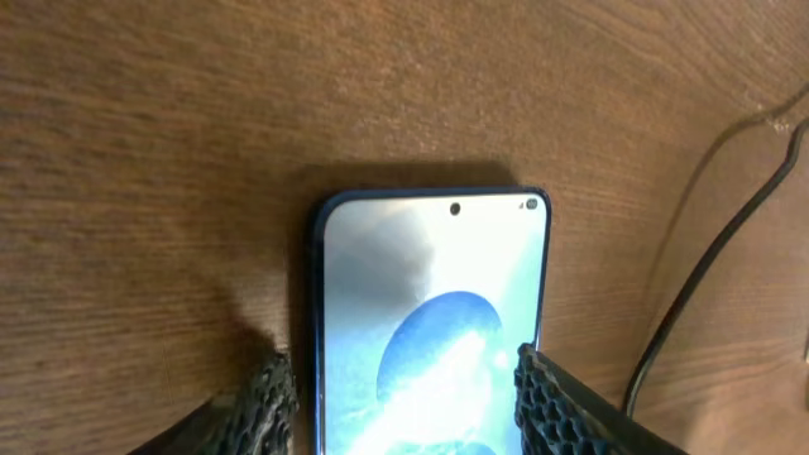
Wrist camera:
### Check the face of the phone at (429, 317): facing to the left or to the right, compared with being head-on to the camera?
to the right

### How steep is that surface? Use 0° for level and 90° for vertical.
3°

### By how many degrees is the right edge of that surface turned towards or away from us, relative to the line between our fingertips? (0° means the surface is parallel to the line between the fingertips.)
30° away from us

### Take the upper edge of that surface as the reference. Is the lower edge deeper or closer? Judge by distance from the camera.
deeper

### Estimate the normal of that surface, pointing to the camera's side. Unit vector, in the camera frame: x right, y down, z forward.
x=0.50, y=0.14, z=-0.86

